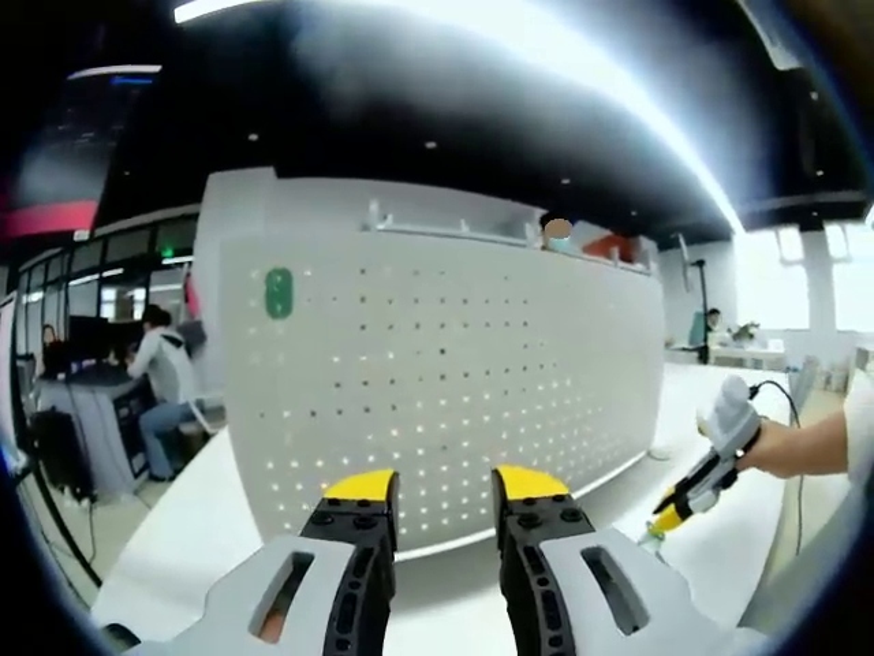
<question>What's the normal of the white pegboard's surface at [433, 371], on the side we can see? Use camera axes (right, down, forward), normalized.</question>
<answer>x=0.36, y=0.01, z=-0.93</answer>
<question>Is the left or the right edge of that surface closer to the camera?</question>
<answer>left</answer>
